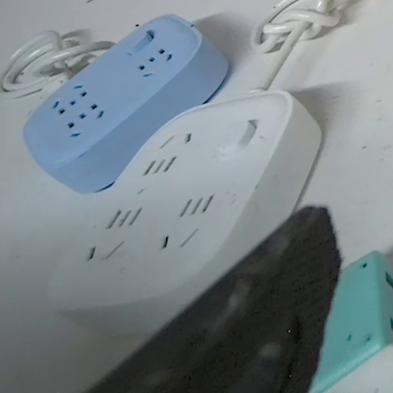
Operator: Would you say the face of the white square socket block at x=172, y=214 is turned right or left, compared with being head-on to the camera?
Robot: Left
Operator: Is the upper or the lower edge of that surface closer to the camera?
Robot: Lower
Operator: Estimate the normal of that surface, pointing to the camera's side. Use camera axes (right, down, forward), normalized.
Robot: [-0.64, -0.54, -0.54]
